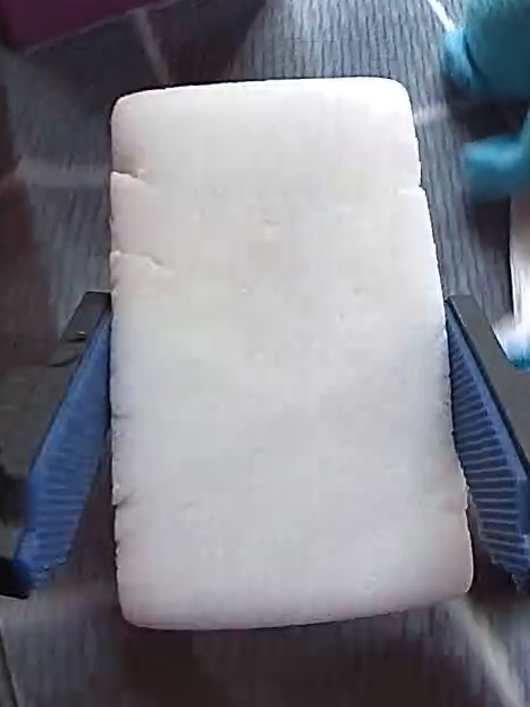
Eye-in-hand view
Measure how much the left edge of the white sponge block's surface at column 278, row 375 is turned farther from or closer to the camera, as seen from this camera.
closer to the camera by 2°

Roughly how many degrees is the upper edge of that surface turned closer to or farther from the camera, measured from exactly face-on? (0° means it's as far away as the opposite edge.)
farther from the camera by 6°

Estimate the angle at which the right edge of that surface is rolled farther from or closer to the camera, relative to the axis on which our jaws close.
farther from the camera by 1°

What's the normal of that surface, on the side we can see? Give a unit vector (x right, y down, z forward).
(0.02, -0.14, -0.99)

